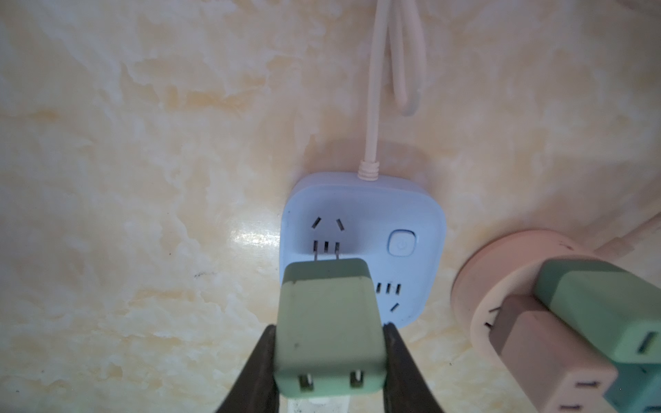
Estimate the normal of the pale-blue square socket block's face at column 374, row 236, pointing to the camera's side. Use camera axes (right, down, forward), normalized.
(0.00, 0.37, -0.93)
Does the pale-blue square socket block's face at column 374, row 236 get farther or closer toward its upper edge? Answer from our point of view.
Closer
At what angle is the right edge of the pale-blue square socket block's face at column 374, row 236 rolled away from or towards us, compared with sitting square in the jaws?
Towards by 1°
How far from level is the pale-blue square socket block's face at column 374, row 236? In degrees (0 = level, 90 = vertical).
1°
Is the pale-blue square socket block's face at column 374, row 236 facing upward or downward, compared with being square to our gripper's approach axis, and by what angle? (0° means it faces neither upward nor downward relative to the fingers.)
Up by 5°
